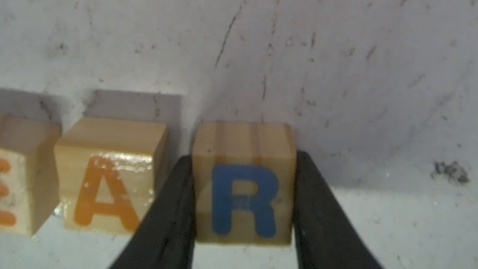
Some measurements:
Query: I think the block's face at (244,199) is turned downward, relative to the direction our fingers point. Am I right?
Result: no
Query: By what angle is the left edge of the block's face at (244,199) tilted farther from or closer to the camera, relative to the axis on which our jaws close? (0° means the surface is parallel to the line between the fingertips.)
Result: farther by 2 degrees
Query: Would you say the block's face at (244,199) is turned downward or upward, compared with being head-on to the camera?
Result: down
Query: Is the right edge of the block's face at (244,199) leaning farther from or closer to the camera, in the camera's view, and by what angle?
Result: closer by 2 degrees
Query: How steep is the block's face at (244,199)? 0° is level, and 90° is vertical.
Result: 5 degrees
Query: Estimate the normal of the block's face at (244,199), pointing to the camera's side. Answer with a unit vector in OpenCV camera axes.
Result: (-0.05, 0.52, -0.85)
